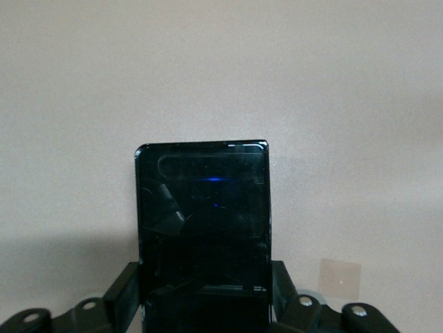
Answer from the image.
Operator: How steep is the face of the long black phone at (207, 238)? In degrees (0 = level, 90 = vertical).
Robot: 11°
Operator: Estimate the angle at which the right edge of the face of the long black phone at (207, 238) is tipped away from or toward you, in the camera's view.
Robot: toward by 4°
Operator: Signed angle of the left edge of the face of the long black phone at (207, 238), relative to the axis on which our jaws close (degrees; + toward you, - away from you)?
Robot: -1
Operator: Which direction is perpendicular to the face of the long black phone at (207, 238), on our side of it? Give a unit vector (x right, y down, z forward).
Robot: x=-0.02, y=-0.02, z=-1.00
